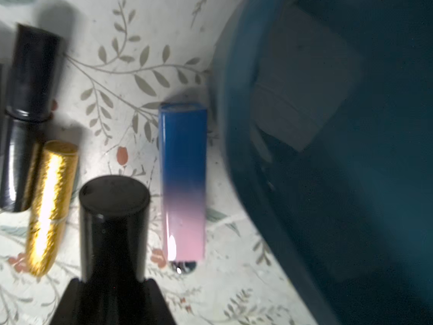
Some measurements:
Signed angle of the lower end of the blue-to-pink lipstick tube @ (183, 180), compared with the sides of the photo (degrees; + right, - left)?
1
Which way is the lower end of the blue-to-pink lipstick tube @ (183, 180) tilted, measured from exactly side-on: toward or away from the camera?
away
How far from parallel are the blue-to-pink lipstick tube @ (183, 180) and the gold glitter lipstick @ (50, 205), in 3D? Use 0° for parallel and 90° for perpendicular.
21°
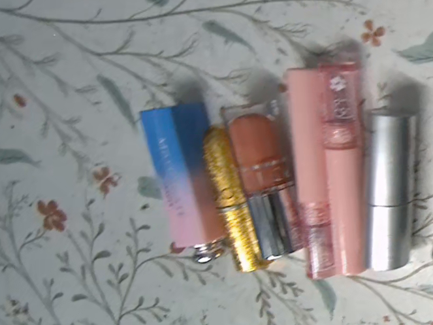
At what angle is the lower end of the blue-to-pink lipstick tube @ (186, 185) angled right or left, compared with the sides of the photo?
13° right
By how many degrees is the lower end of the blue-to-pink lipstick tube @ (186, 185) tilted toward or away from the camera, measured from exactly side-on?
5° away
